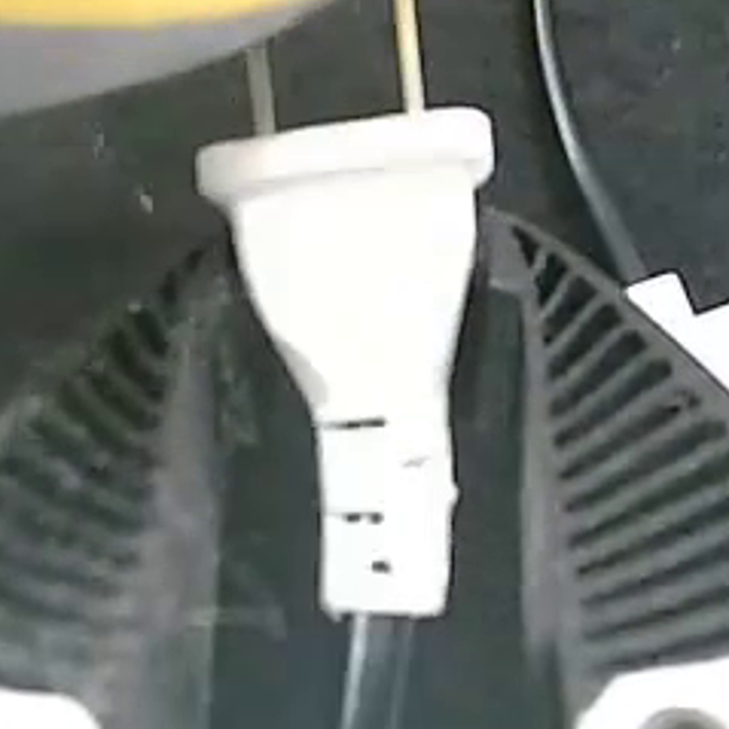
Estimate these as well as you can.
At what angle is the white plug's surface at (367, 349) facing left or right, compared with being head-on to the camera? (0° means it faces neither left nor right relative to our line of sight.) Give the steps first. Normal (right, down, forward): x=-0.10, y=-0.07, z=-0.99
Result: 5° left
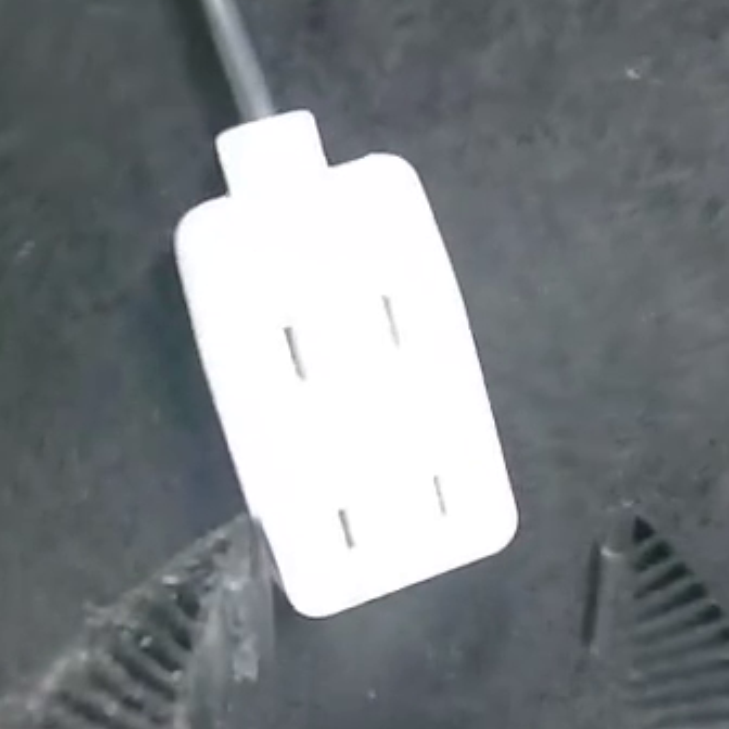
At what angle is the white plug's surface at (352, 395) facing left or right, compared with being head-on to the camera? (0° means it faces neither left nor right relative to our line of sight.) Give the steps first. Normal (right, down, forward): x=0.13, y=0.10, z=-0.99
Result: 7° right
